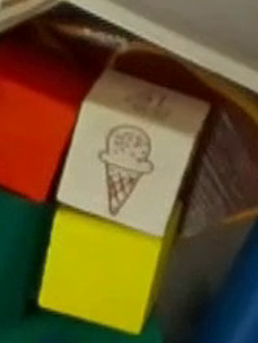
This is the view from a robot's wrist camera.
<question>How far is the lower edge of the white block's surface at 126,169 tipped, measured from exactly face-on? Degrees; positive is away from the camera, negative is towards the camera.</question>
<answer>16</answer>
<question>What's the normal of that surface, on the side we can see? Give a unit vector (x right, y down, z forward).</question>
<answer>[-0.05, 0.29, -0.96]</answer>
